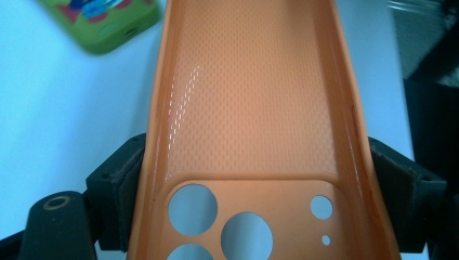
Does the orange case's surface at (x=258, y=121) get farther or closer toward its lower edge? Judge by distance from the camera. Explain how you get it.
Normal (right, down, forward): (0.01, -0.40, -0.91)
Result: Closer.
